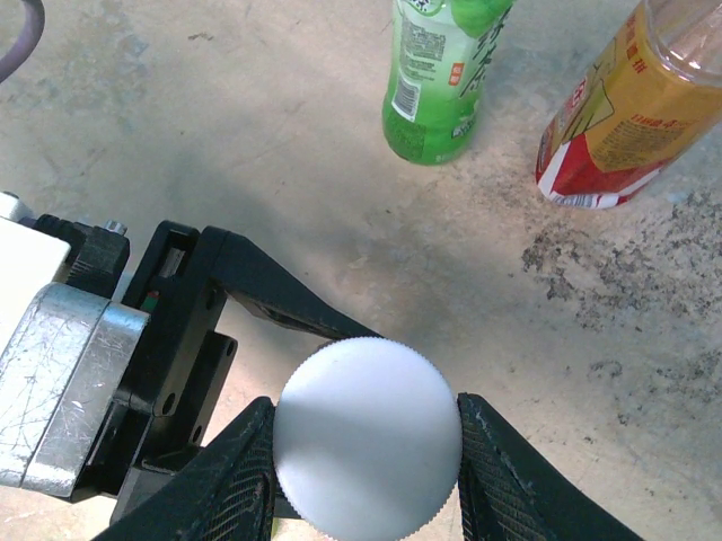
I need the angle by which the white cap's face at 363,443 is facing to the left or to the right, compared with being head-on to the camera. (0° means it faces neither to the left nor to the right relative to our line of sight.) 0 degrees
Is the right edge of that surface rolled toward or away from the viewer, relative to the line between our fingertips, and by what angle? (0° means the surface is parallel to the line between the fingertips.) away by 1 degree
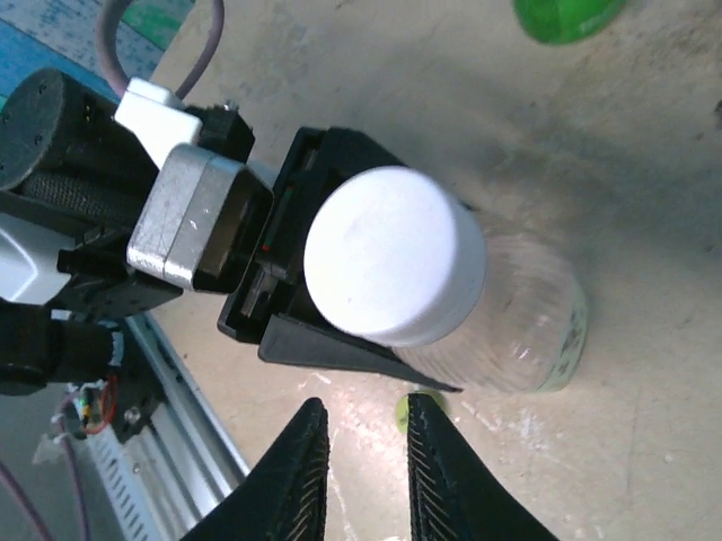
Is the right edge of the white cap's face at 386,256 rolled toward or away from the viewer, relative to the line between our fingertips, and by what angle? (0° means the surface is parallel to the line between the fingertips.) toward by 21 degrees
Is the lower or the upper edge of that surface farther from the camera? upper
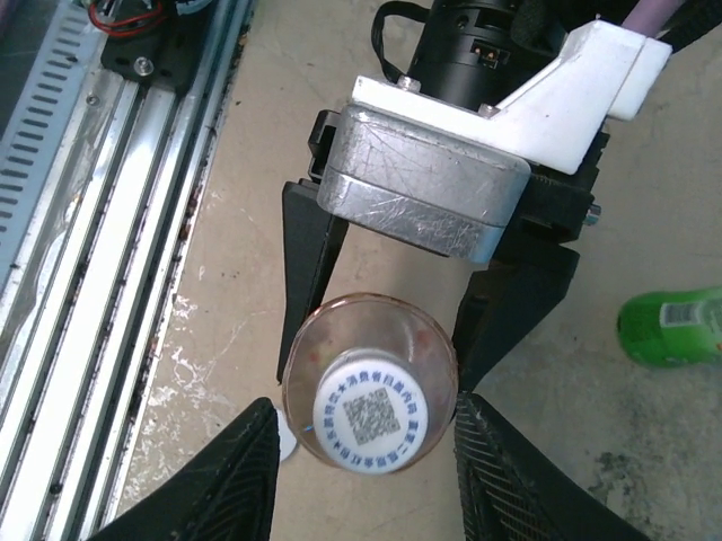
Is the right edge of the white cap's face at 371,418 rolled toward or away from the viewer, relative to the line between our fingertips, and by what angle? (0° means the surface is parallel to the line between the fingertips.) toward by 2 degrees
